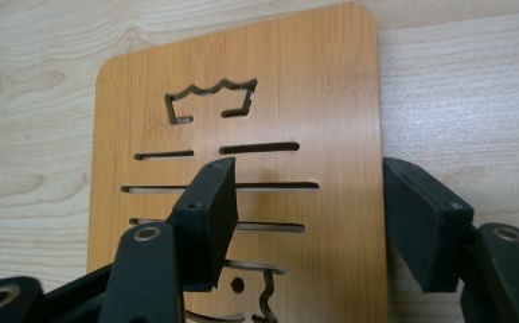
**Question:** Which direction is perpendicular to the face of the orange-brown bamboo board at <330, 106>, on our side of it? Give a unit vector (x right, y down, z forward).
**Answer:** [-0.42, -0.10, -0.90]

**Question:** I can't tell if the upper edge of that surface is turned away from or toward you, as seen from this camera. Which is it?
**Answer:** away

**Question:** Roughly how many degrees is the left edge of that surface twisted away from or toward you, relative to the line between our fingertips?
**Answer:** 20 degrees away

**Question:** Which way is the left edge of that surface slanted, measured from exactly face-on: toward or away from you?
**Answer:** away

